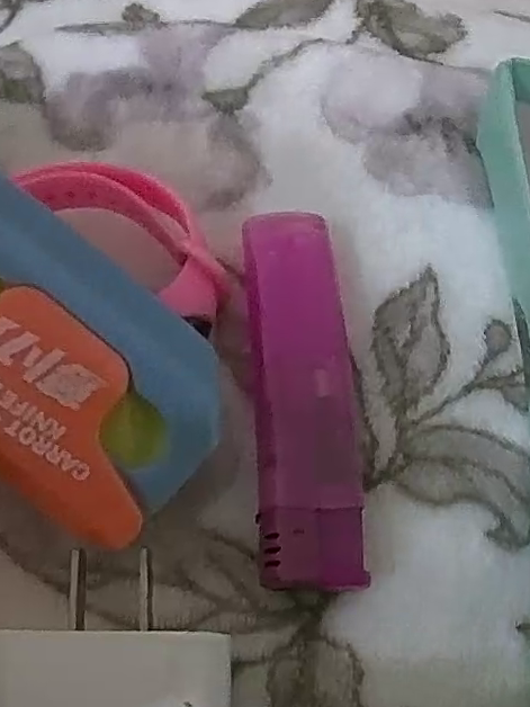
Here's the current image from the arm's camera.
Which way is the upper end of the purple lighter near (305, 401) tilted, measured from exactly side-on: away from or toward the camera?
away
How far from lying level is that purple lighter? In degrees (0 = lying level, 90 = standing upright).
0°
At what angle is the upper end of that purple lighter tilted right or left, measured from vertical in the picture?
left by 5°
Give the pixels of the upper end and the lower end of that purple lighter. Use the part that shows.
(284, 213) and (314, 590)
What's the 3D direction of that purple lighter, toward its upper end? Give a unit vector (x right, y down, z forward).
x=-0.05, y=-0.89, z=0.45
